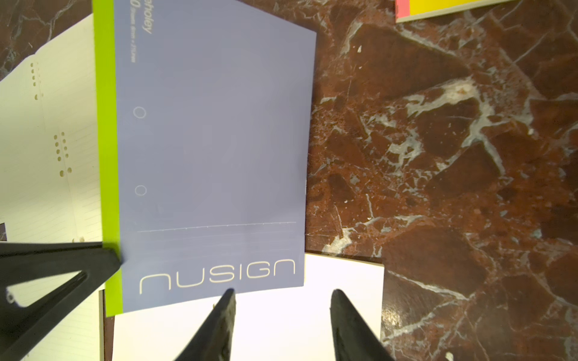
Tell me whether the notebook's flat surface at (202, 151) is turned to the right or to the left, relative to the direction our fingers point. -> To the right.
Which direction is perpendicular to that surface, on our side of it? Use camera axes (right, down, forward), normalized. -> (0.45, 0.08, -0.89)
